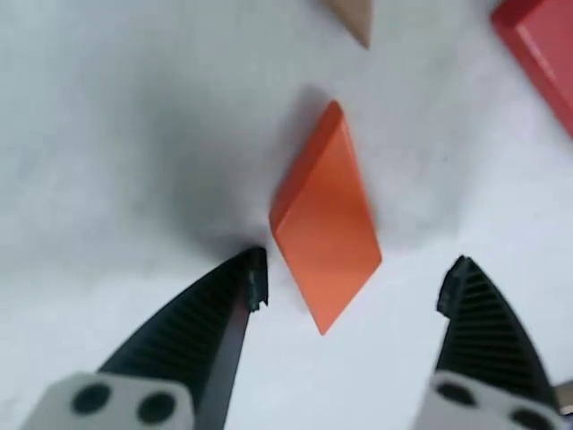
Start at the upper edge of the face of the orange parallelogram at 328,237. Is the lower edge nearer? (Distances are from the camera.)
no
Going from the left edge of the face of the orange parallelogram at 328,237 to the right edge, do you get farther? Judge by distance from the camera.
yes
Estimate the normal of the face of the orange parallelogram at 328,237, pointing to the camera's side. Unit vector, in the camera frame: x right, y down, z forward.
(0.28, 0.49, -0.83)
